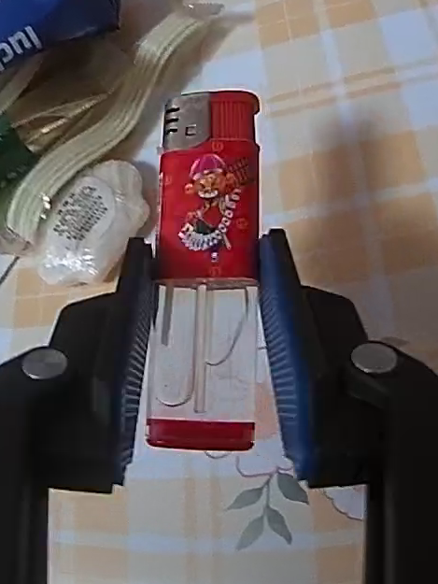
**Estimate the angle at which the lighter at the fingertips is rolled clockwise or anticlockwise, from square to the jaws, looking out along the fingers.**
2° clockwise

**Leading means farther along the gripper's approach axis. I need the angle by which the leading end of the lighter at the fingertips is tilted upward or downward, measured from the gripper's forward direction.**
48° up

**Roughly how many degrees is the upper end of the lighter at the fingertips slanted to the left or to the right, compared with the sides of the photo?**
2° right

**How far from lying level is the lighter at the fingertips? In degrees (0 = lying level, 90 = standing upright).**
8°

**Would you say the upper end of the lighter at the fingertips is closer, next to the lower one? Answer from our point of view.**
Nope

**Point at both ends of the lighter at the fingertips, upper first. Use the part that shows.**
210,89 and 199,449

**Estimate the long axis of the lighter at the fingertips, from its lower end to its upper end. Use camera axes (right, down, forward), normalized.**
x=0.02, y=-0.98, z=0.17

